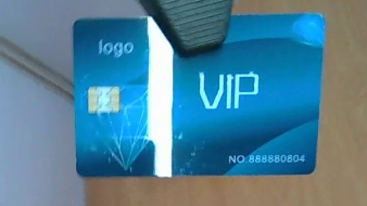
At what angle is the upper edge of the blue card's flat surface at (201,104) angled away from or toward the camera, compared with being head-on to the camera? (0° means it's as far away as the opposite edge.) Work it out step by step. Normal (right, down, forward): (0.13, -0.14, -0.98)
Result: 8° away from the camera
